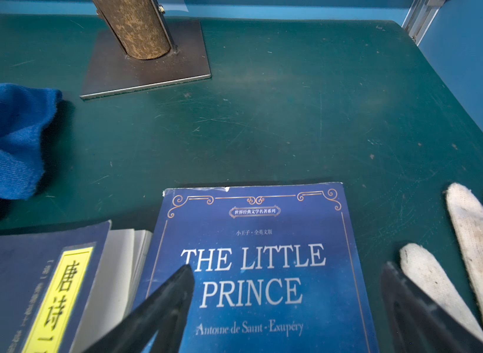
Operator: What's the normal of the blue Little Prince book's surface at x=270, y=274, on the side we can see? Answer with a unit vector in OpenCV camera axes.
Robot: [-0.10, -0.53, -0.84]
